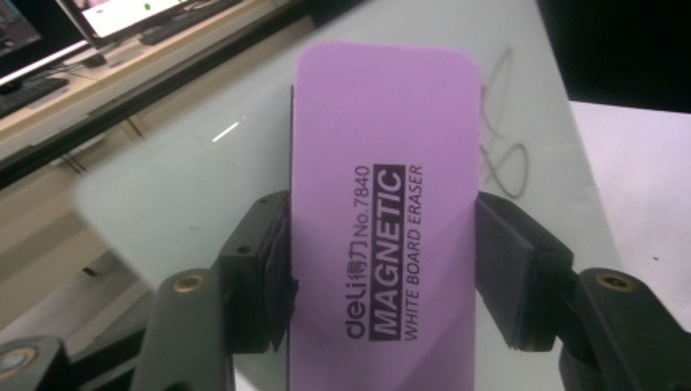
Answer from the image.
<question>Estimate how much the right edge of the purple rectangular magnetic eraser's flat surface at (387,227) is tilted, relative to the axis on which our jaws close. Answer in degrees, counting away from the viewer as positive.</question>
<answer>6</answer>
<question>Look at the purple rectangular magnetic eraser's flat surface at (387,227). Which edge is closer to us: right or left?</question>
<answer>left</answer>
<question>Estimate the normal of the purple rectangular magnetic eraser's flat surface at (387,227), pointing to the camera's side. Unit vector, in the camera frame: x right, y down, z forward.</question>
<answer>[0.11, -0.06, -0.99]</answer>
